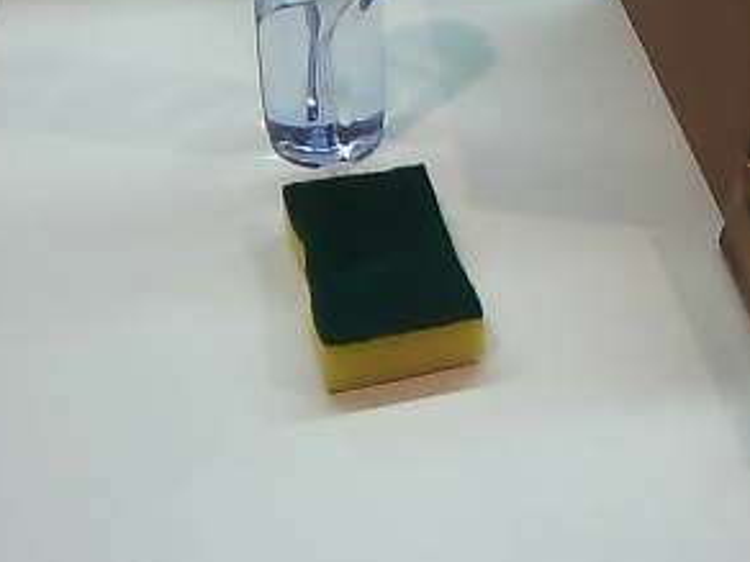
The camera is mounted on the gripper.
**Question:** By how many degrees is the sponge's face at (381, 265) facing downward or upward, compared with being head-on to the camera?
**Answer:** 45° up

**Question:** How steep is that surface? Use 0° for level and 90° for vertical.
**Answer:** 0°

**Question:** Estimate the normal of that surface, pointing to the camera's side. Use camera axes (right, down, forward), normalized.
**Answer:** x=-0.03, y=-0.70, z=-0.72

